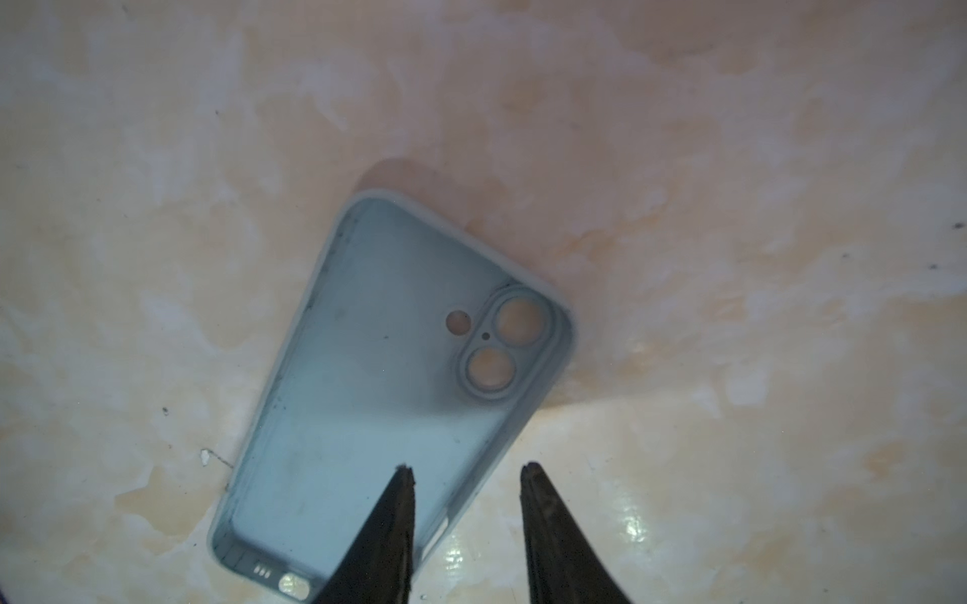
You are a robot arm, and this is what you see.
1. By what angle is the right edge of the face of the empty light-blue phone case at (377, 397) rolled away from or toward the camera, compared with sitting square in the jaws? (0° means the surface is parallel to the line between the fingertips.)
toward by 4 deg
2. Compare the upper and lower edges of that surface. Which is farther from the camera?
lower
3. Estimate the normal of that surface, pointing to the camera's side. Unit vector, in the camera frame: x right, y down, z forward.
[-0.02, 0.33, -0.94]
